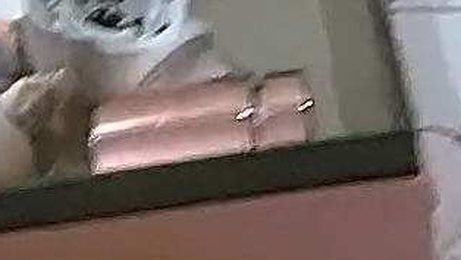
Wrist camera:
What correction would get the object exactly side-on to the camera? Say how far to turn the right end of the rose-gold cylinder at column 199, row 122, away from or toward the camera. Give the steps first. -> Ends: right column 313, row 106; left column 86, row 139
Axis, left to right (right, down, forward): (0.98, -0.14, -0.11)
Result: Turn it 8° away from the camera.
